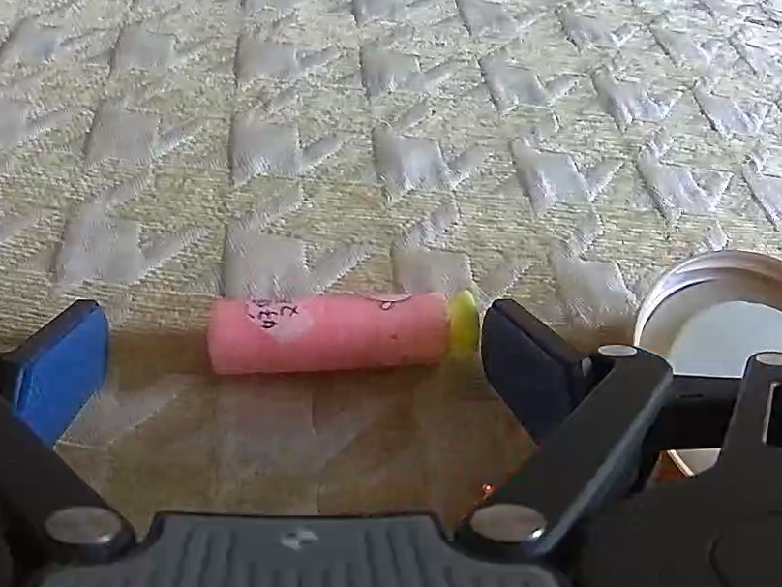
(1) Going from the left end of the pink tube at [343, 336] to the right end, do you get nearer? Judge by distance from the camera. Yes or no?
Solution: no
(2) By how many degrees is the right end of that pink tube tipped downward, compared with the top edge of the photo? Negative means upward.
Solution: -3
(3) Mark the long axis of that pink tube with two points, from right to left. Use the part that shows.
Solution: [480, 325] and [206, 341]
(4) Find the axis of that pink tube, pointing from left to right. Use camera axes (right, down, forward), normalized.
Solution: (0.97, -0.05, 0.25)
